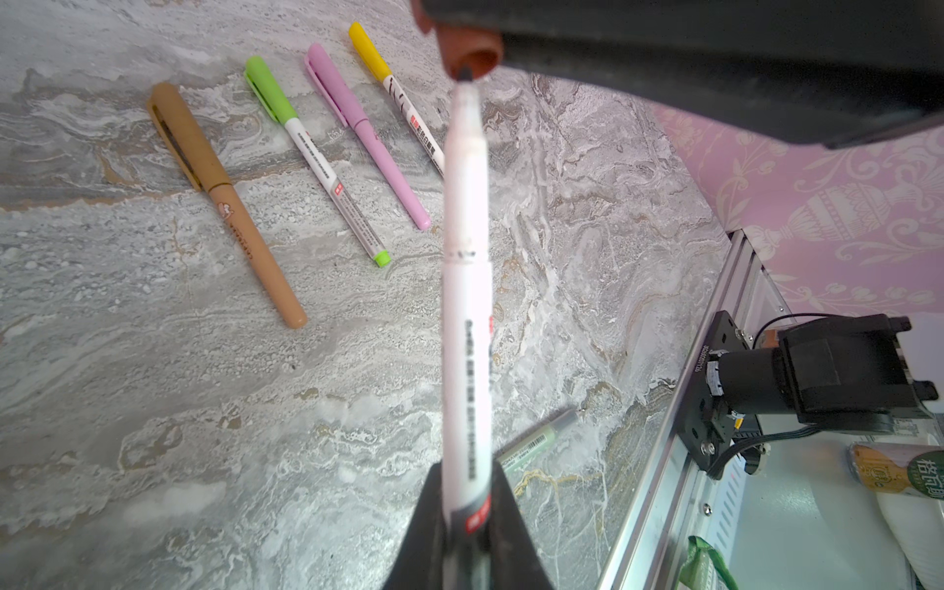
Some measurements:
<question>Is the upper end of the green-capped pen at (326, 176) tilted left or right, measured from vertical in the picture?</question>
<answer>Left.</answer>
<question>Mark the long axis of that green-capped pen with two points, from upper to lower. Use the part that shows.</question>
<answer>(247, 59) and (386, 264)</answer>
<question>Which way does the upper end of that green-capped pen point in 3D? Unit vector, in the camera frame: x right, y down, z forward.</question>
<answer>x=-0.58, y=-0.81, z=-0.09</answer>
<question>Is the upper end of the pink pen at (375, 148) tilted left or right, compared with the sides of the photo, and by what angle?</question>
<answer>34° left.</answer>
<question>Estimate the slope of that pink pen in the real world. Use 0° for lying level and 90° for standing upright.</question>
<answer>1°.</answer>
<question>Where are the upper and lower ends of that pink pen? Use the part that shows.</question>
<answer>(307, 47) and (428, 228)</answer>
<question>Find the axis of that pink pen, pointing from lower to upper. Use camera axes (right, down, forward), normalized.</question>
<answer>x=-0.58, y=-0.81, z=-0.11</answer>
